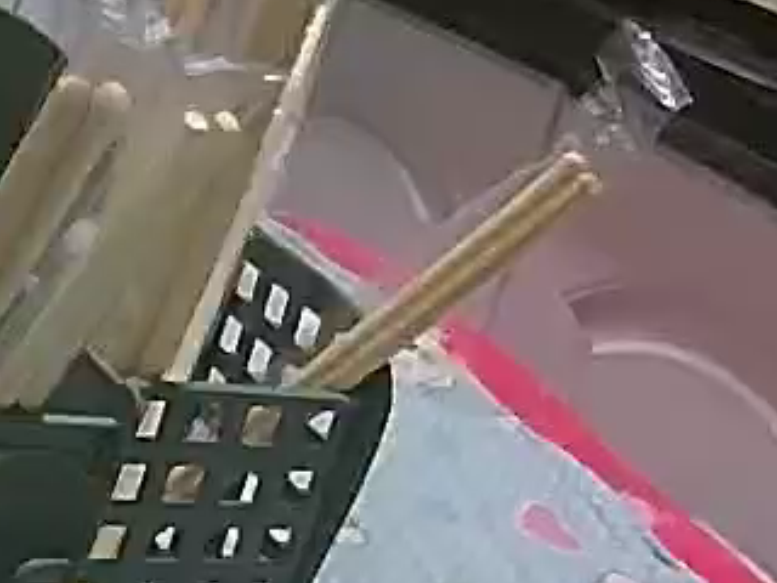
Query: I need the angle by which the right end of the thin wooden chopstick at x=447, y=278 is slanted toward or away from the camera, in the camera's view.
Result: 9° toward the camera
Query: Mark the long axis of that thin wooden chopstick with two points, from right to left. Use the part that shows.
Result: x=587, y=158 and x=304, y=397
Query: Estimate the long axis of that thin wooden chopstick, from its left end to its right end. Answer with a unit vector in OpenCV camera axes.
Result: [0.76, -0.62, -0.18]
